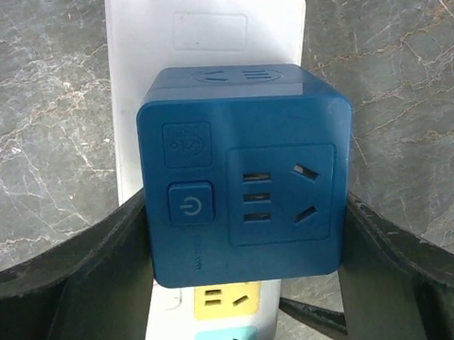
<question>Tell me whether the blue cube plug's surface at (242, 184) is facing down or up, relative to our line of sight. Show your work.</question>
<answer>Normal (right, down, forward): [0.07, 0.39, -0.92]
Result: Down.</answer>
